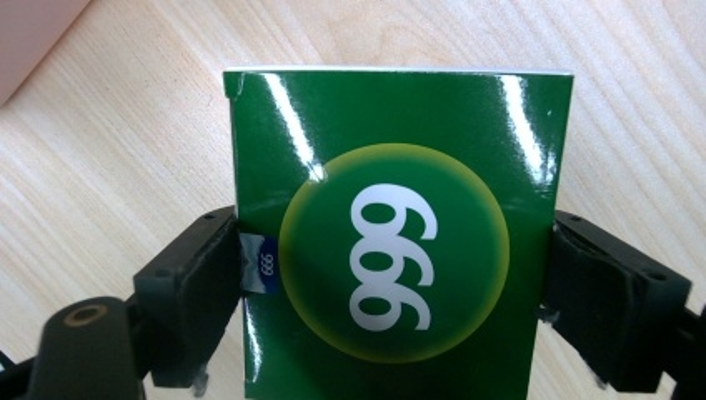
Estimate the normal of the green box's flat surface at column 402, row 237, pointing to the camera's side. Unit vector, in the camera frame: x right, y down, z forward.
x=-0.06, y=0.19, z=-0.98
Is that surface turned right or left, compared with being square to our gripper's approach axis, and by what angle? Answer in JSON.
{"direction": "left", "degrees": 4}
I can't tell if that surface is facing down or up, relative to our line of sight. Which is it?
Down.
